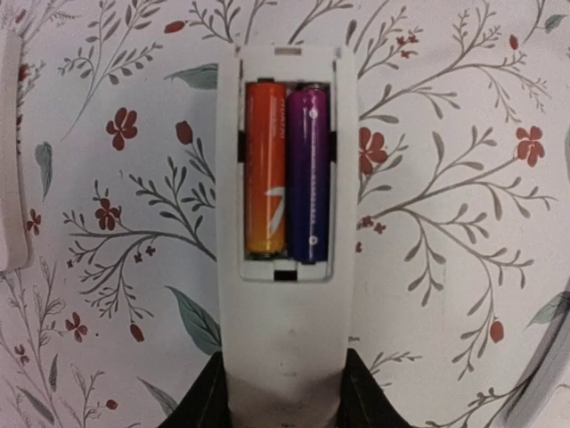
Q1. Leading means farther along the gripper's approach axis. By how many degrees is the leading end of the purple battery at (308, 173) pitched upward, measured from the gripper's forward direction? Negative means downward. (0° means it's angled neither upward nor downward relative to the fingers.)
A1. 72

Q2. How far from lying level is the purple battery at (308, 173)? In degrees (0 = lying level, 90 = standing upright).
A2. 7°

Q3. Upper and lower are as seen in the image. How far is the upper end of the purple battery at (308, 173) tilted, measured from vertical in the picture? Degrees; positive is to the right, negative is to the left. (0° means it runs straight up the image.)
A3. -1

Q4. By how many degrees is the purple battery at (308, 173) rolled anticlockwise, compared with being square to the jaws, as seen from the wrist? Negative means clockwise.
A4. 1

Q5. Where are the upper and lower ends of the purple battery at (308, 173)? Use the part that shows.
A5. (306, 85) and (309, 262)

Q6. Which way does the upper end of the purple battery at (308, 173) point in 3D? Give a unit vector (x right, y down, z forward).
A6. [-0.02, -0.99, -0.14]

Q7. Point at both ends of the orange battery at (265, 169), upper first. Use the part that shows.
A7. (267, 82) and (264, 257)

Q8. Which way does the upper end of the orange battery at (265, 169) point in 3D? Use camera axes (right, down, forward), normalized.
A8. [0.02, -0.99, -0.12]

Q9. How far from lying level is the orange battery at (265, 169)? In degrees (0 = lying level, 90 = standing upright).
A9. 6°

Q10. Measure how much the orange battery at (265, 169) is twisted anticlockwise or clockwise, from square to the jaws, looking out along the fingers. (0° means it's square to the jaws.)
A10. 1° clockwise

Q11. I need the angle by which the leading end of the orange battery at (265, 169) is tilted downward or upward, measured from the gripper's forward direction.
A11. 71° up

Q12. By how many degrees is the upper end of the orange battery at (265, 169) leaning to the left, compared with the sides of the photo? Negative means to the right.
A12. -1

